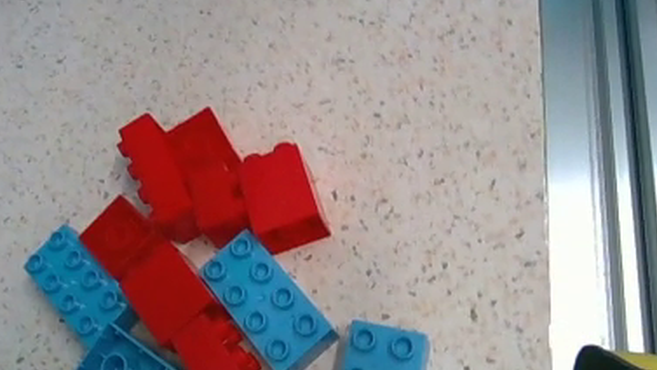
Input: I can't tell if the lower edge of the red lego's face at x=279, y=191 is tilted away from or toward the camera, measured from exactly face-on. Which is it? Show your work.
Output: Normal (right, down, forward): (-0.20, -0.38, -0.91)
Result: toward
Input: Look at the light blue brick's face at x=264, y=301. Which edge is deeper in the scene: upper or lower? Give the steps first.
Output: Normal (right, down, forward): (-0.19, -0.39, -0.90)
Result: upper
